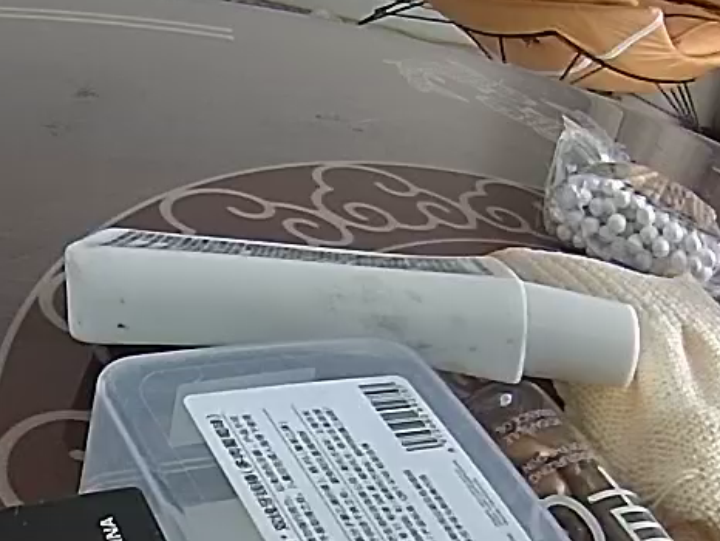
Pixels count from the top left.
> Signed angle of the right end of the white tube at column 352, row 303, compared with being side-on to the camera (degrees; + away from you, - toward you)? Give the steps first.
Ends: right column 640, row 353; left column 59, row 281
Axis, left to right (right, down, forward): (0.99, 0.09, 0.06)
Result: 3
